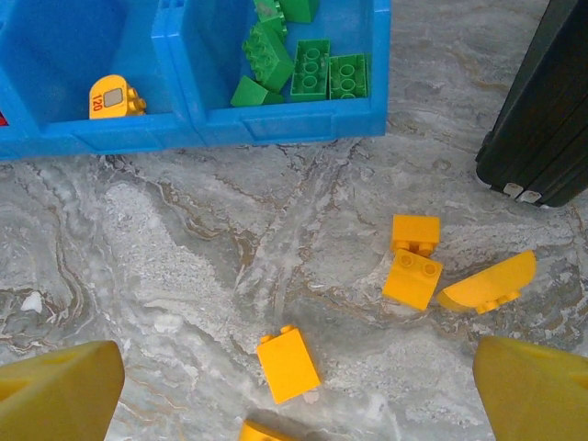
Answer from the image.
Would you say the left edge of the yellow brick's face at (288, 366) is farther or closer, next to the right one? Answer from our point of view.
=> Farther.
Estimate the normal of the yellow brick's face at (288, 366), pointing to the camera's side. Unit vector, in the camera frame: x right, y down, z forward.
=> [-0.18, -0.34, -0.92]
